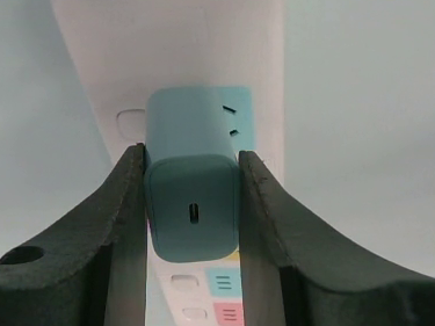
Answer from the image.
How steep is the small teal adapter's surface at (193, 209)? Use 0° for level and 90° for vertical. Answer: 6 degrees
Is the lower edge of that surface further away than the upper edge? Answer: yep
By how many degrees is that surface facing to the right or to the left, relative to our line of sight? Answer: to the right by 1 degree
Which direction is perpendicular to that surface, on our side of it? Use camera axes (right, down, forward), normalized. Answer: [0.06, 0.46, -0.88]
